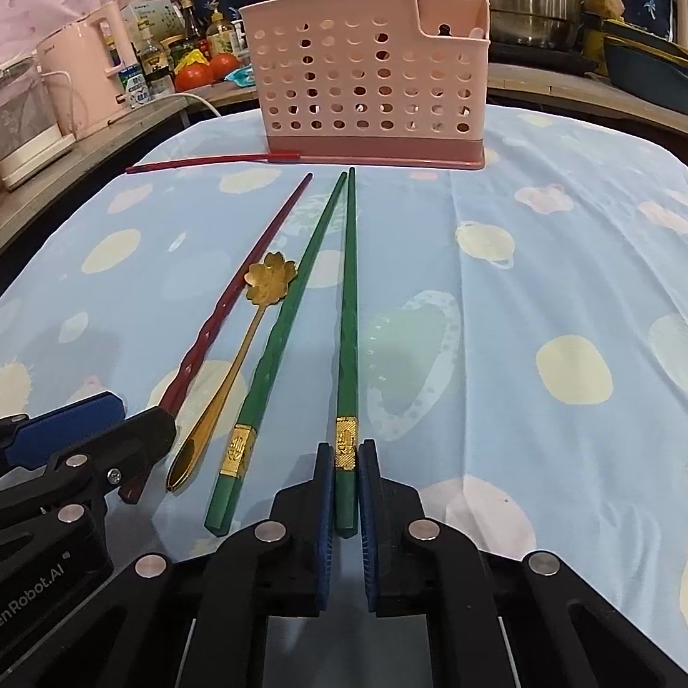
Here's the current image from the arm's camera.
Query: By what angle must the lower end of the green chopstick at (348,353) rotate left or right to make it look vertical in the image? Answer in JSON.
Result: {"turn": "right", "degrees": 1}
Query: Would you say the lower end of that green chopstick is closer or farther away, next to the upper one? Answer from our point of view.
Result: closer
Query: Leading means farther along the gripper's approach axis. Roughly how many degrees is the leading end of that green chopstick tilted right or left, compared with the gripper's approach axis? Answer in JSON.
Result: {"direction": "right", "degrees": 1}
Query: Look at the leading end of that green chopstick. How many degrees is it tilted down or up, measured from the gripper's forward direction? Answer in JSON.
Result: {"direction": "up", "degrees": 36}
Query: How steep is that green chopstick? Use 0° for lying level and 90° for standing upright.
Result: 1 deg
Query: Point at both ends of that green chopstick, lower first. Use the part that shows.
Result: (344,538) and (351,169)
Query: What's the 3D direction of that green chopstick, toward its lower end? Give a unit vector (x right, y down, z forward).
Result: [-0.02, 0.75, -0.66]
